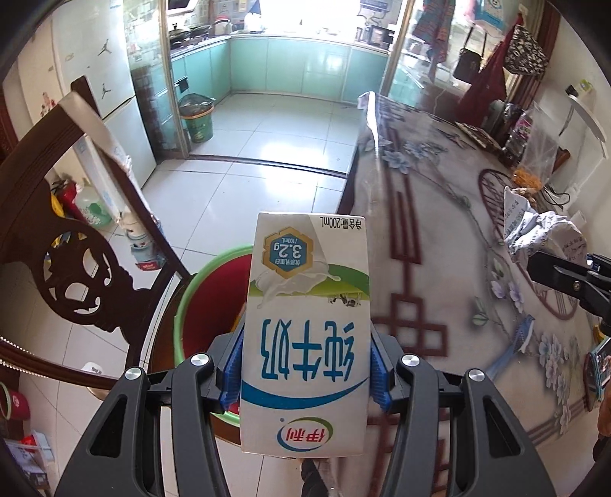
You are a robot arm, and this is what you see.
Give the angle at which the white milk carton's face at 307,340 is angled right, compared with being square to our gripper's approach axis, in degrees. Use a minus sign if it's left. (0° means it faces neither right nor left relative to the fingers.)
2
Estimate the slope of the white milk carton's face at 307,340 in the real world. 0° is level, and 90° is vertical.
11°.
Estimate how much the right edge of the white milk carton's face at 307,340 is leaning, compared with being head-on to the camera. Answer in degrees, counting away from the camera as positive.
3
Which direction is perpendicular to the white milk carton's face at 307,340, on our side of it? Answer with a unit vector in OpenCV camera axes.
x=0.04, y=-0.39, z=-0.92
